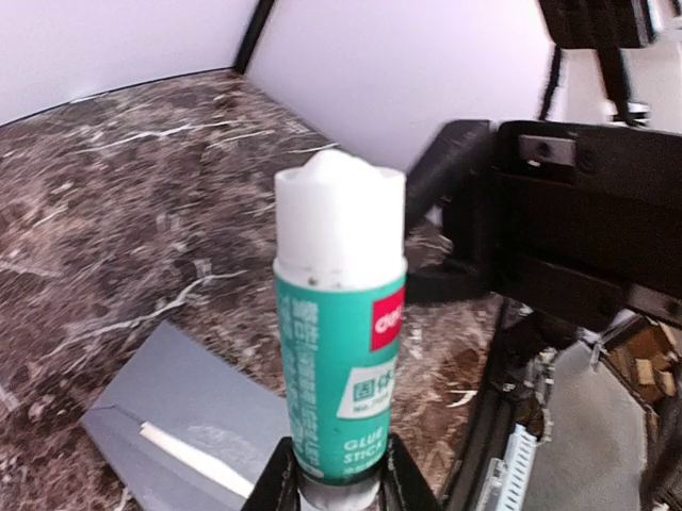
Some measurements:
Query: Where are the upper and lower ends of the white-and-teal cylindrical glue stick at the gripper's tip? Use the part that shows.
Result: <339, 150> and <340, 510>
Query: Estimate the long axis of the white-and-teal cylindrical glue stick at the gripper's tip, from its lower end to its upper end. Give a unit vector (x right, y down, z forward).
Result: x=-0.01, y=-0.94, z=-0.33
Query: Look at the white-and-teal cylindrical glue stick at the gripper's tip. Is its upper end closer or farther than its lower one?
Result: closer
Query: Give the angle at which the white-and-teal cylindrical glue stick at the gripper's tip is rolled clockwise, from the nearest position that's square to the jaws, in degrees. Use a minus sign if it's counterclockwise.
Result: 0
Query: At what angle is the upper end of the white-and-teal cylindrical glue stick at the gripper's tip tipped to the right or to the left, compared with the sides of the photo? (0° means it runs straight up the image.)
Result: 0 degrees
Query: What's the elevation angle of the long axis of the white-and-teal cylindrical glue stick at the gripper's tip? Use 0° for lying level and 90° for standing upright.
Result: 52 degrees
